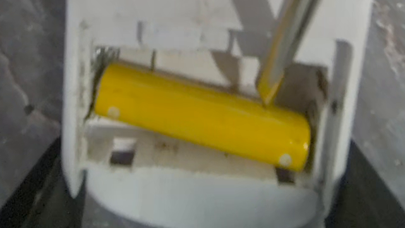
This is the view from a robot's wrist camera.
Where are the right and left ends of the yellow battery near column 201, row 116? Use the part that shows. column 310, row 146 and column 97, row 88
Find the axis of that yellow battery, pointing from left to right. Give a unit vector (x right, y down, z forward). (0.97, 0.23, 0.07)
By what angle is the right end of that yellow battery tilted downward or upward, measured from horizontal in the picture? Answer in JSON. {"direction": "down", "degrees": 15}
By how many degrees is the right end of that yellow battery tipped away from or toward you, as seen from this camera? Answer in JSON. {"direction": "away", "degrees": 4}
